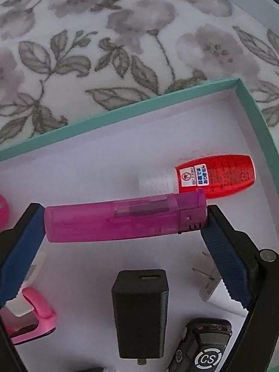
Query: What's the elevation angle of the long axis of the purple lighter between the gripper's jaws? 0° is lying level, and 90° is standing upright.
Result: 1°.
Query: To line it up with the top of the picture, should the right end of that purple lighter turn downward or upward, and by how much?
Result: Turn it 6° downward.
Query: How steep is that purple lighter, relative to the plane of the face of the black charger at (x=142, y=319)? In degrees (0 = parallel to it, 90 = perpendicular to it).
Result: 1°.
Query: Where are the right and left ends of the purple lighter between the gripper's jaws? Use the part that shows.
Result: (x=207, y=208) and (x=44, y=225)
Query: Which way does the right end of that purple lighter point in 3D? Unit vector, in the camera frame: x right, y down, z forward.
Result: [0.99, -0.13, -0.05]
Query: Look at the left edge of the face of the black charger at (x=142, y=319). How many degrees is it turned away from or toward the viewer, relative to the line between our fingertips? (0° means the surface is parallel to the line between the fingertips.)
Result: 7° away from the viewer.
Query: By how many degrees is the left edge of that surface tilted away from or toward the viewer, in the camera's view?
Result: 2° away from the viewer.
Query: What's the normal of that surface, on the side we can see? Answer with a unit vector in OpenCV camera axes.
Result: [-0.03, -0.03, -1.00]
